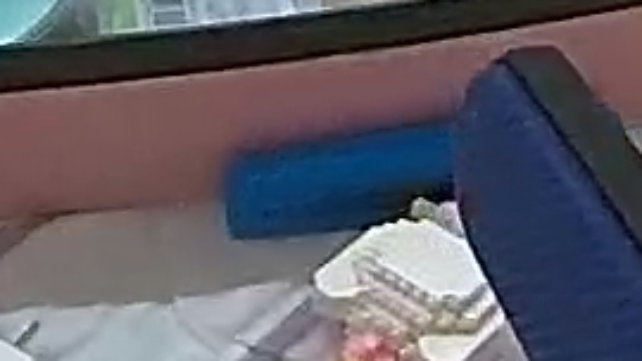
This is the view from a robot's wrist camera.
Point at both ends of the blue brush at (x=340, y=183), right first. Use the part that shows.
(x=460, y=156) and (x=219, y=206)
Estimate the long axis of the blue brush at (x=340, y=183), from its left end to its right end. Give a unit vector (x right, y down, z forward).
x=0.97, y=-0.18, z=0.14
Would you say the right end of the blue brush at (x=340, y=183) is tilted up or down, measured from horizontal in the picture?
up
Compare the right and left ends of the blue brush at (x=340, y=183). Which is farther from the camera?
right
